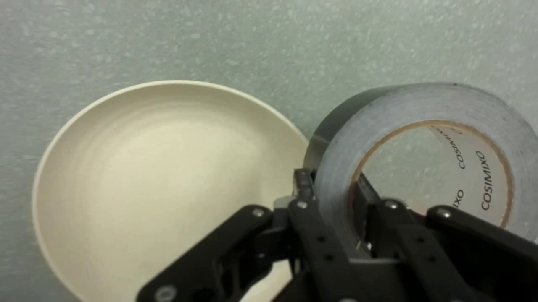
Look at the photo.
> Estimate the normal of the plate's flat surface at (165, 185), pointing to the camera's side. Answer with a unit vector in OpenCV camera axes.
x=0.10, y=0.32, z=-0.94
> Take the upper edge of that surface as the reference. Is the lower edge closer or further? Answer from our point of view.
further
